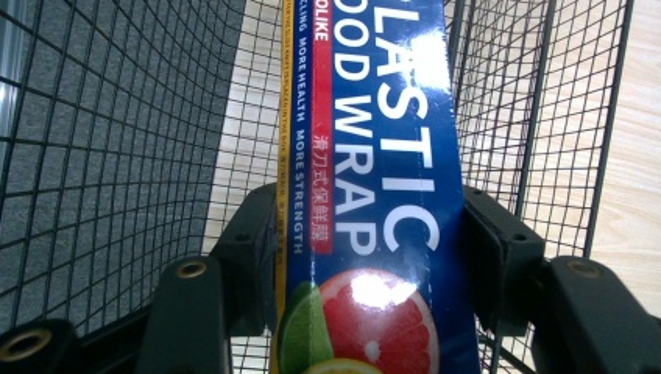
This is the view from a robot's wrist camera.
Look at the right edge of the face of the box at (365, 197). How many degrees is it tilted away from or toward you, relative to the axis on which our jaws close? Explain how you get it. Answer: Normal (right, down, forward): [0.16, -0.23, -0.96]
Line between the fingertips: [1.00, 0.00, 0.00]
Result: Away by 9 degrees.
